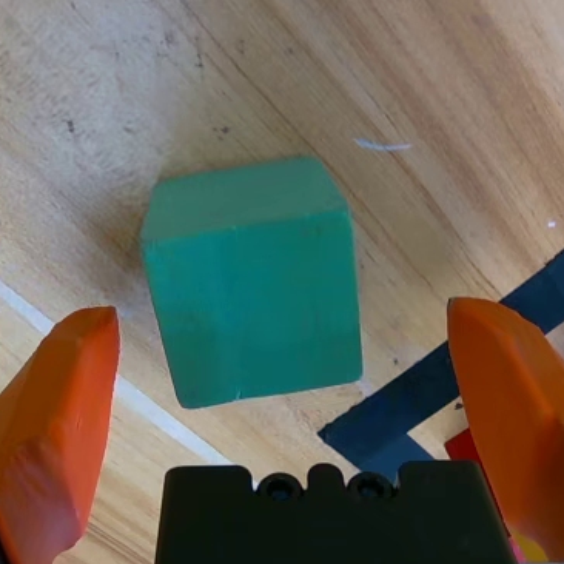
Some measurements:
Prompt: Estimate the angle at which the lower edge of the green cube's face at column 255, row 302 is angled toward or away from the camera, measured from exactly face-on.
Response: 27° away

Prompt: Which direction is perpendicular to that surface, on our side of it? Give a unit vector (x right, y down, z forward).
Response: x=0.13, y=0.43, z=-0.89

